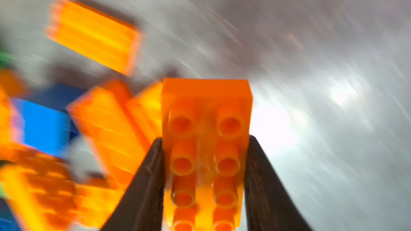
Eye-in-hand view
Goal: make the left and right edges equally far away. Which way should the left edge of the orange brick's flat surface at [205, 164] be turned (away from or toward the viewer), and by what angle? turn it away from the viewer by 2°
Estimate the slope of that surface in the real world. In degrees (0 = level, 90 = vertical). 16°
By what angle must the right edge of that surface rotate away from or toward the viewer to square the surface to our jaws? 0°
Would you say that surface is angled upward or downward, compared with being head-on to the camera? down
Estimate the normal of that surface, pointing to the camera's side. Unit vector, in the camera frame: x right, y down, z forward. x=0.03, y=0.56, z=-0.83
